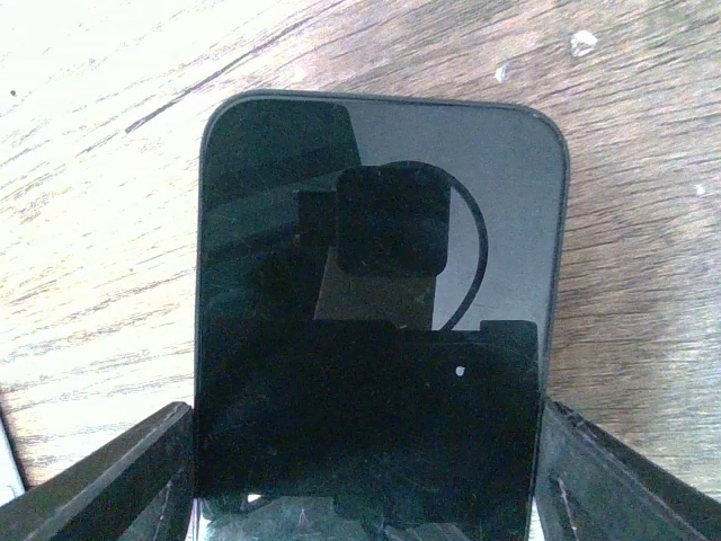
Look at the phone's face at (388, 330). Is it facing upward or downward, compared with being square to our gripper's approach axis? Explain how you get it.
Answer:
Normal (right, down, forward): x=0.00, y=0.08, z=-1.00
Fingers: x=0.01, y=-0.42, z=0.91
Result: up
